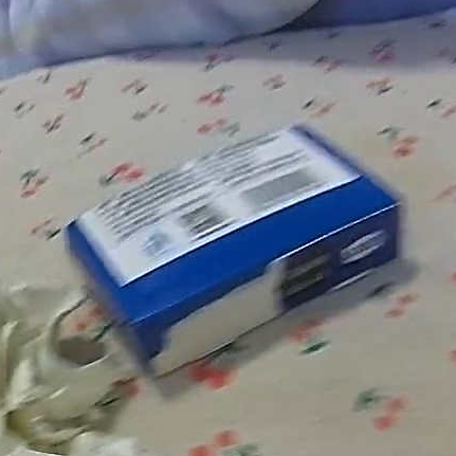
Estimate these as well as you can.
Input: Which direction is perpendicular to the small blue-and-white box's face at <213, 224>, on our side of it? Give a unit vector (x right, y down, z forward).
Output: [-0.13, -0.74, -0.66]
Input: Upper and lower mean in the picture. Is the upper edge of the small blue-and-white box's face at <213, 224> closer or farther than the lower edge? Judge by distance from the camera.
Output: farther
